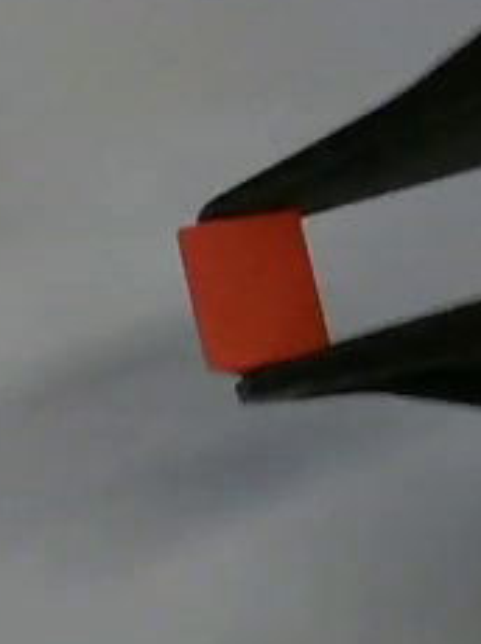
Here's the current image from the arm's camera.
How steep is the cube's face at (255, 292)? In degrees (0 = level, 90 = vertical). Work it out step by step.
Normal (right, down, forward): [0.32, -0.26, -0.91]
Up: [0.69, -0.30, -0.66]
Result: 25 degrees.
